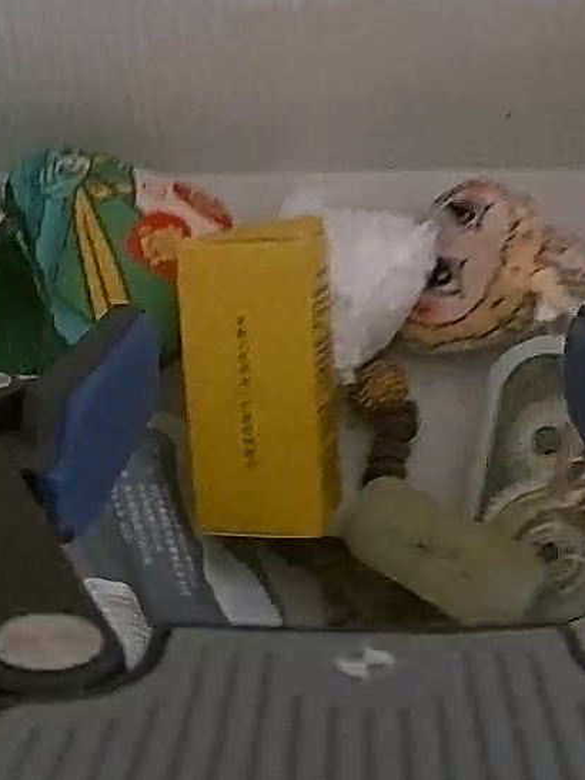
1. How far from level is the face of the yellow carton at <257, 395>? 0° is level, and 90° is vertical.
33 degrees
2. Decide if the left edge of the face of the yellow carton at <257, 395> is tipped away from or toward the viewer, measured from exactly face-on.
away from the viewer
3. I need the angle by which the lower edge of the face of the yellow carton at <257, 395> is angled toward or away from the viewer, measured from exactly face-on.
10 degrees away from the viewer
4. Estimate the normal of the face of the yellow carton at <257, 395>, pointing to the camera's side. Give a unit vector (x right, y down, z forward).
[-0.11, 0.16, -0.98]
